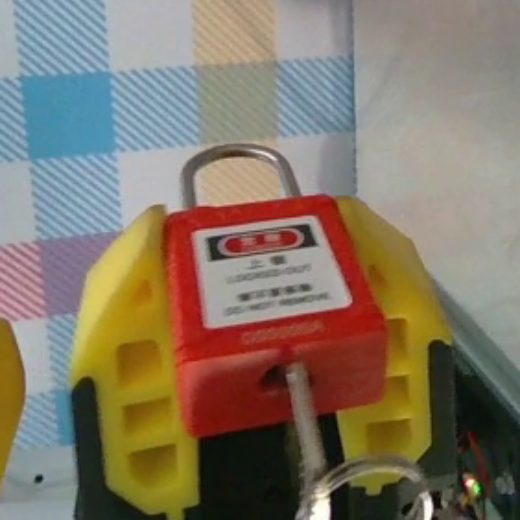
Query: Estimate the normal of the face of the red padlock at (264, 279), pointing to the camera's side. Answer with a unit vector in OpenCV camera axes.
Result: (-0.05, -0.77, -0.63)
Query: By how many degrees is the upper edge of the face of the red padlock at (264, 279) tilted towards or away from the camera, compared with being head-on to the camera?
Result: Away from the camera by 49°
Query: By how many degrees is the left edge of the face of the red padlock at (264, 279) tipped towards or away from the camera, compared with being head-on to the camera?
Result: Away from the camera by 4°
